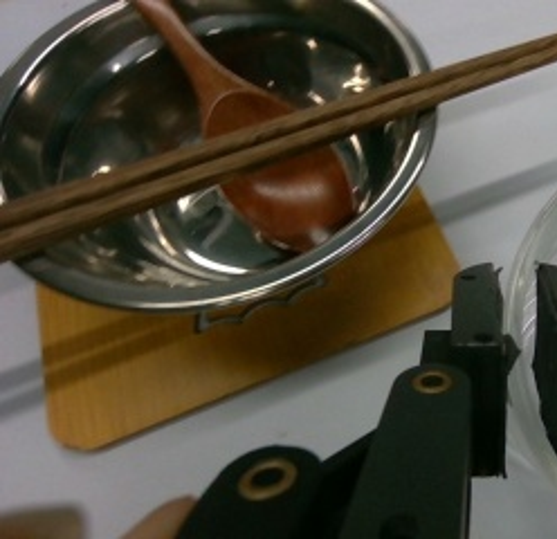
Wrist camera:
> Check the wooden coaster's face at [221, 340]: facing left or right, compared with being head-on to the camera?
left
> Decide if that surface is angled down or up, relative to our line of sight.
up
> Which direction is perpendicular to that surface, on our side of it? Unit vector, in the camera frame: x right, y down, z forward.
[-0.29, -0.43, -0.86]
